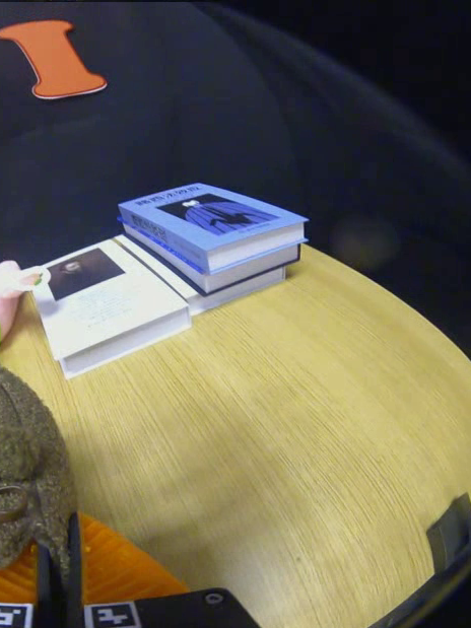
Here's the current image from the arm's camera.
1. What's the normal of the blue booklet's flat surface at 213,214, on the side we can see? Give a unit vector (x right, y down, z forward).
x=-0.03, y=-0.75, z=-0.66
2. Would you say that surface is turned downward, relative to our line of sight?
no
